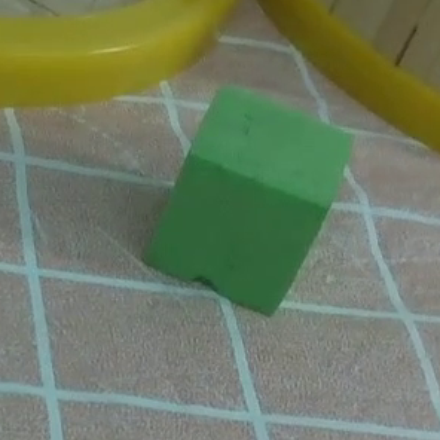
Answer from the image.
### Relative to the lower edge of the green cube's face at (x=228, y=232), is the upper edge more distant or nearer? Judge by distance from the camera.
Nearer

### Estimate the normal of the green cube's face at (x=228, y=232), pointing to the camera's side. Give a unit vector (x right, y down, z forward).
[-0.20, 0.52, -0.83]

